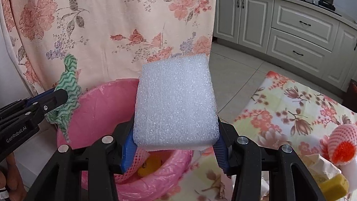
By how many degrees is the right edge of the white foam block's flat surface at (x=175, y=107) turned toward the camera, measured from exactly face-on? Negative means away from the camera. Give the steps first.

Normal (right, down, forward): (-0.04, -0.40, -0.91)
Result: 3

